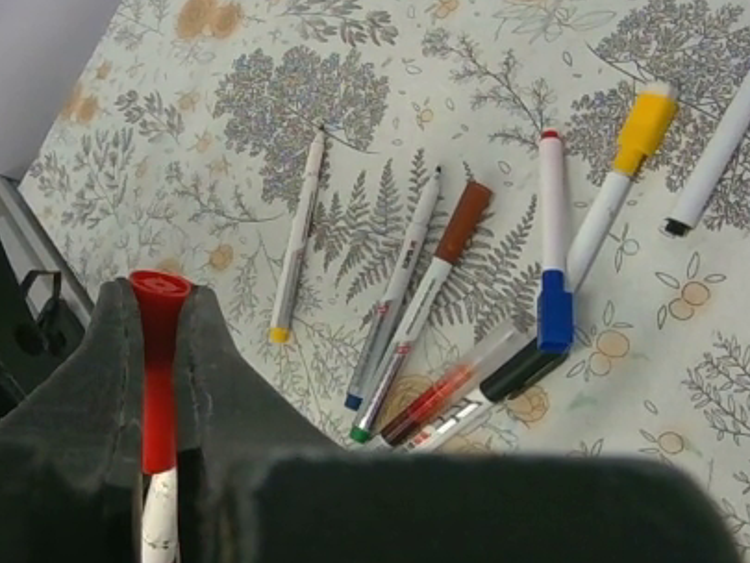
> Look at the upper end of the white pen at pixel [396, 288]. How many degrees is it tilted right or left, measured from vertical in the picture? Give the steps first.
Ends: upper [439, 168]; lower [352, 409]
Result: 20° right
